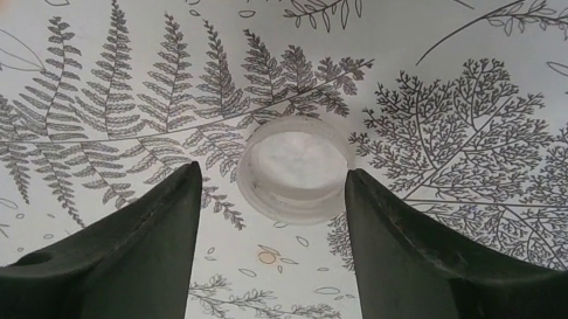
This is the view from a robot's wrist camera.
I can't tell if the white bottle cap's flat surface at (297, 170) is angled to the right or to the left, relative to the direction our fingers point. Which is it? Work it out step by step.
Normal (right, down, forward): [-0.13, 0.60, -0.79]
Fingers: [0.00, -0.82, 0.57]
Result: to the left
